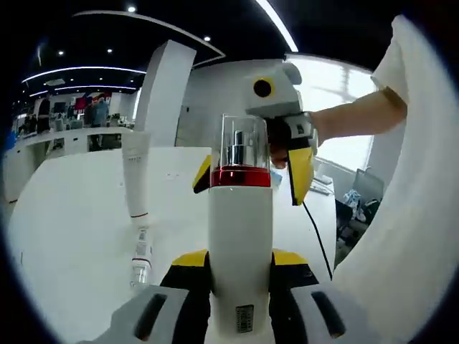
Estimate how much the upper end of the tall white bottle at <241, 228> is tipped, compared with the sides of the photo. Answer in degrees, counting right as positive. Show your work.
Ends: upper <241, 115>; lower <238, 338>
Result: 1

